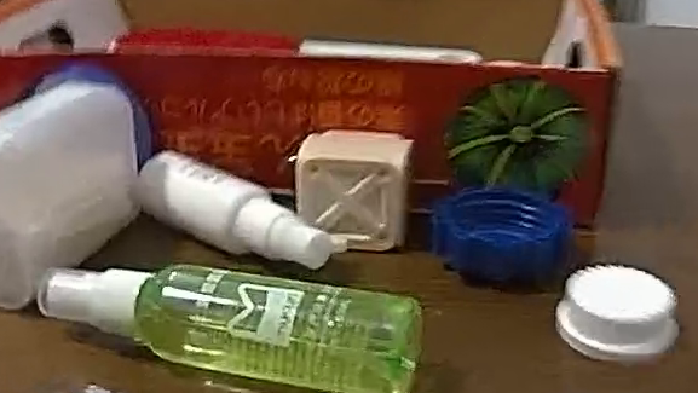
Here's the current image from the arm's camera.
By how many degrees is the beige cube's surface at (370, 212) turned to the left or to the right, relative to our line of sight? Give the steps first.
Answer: Normal (right, down, forward): x=-0.15, y=0.36, z=-0.92
Result: left by 8 degrees
